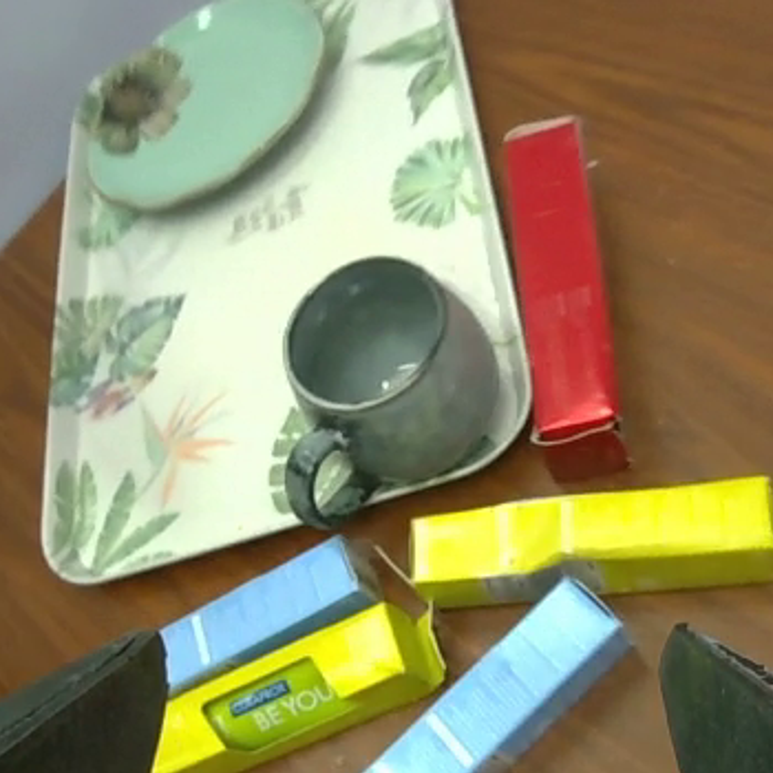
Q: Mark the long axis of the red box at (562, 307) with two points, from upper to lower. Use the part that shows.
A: (535, 122) and (586, 478)
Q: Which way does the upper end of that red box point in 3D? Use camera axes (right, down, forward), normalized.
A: [-0.03, -0.82, 0.57]
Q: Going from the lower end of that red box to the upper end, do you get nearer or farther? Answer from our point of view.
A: Farther
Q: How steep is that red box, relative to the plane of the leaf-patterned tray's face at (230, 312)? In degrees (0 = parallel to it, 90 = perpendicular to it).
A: 1 degree
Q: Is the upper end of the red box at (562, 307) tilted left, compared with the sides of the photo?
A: Yes
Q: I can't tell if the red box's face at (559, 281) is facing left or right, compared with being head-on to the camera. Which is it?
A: Left
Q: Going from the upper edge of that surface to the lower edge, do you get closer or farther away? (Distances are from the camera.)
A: Closer
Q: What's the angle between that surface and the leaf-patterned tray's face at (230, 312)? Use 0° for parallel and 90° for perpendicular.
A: 2 degrees
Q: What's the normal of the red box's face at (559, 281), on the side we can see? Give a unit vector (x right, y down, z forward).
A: [-0.40, -0.51, -0.76]
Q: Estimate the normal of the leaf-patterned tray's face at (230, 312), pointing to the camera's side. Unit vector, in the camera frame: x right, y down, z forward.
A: [-0.39, -0.49, -0.78]
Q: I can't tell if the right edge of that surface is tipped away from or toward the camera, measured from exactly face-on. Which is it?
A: Toward the camera
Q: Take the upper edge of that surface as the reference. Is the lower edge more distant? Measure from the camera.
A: No
